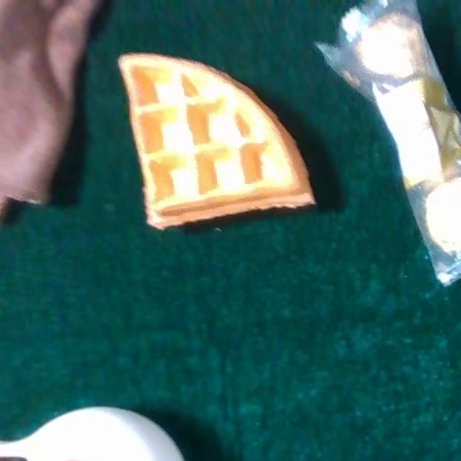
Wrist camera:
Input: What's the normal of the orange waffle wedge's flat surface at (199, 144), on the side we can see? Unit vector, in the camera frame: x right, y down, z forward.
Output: x=-0.27, y=-0.02, z=-0.96
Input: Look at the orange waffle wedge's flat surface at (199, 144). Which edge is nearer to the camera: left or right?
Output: right
